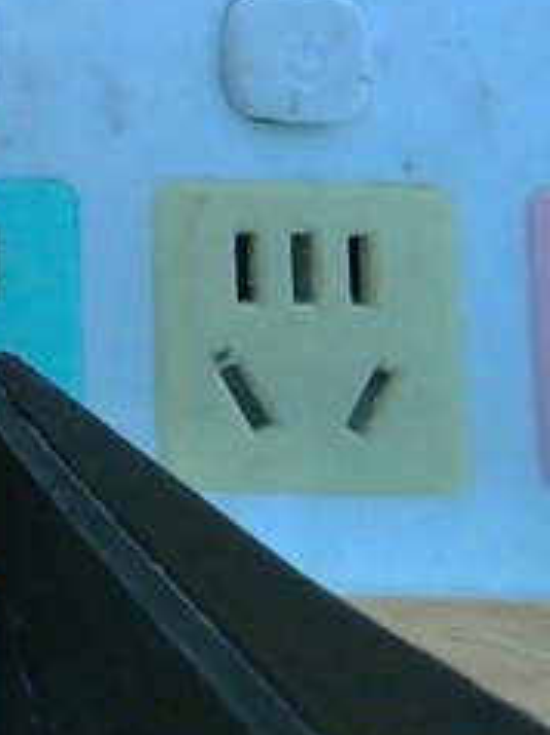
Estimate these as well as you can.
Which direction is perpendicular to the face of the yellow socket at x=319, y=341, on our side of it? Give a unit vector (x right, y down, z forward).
(0.48, 0.16, -0.86)
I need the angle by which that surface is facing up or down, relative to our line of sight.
9° down
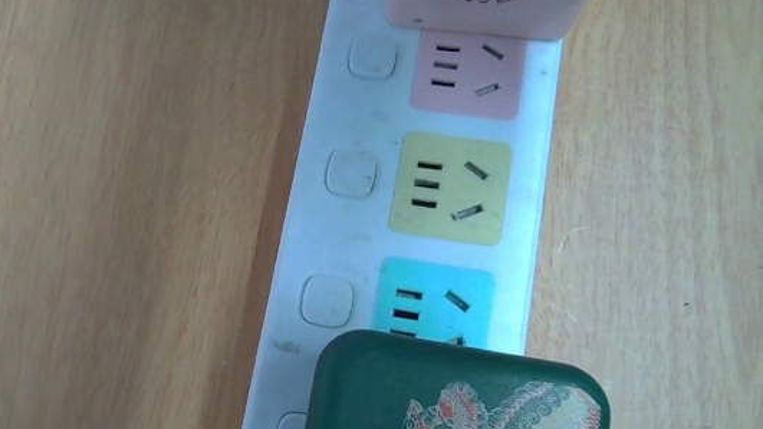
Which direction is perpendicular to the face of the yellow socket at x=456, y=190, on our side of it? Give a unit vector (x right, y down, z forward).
(0.04, -0.33, -0.94)
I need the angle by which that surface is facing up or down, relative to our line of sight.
22° up
